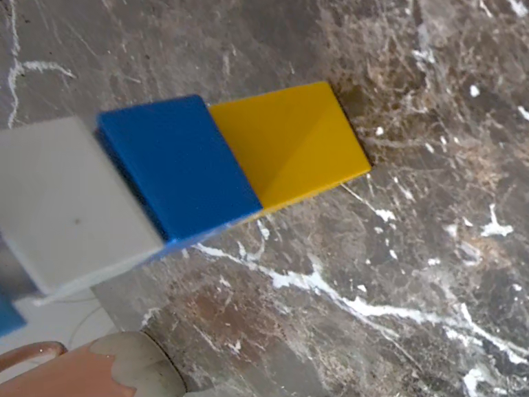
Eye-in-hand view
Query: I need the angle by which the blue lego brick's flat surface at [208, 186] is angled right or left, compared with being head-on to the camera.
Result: right by 24°
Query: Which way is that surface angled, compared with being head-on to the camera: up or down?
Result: up
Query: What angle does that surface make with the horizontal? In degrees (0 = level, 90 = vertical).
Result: 80°
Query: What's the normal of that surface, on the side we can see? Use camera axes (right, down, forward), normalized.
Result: (0.45, -0.19, -0.87)
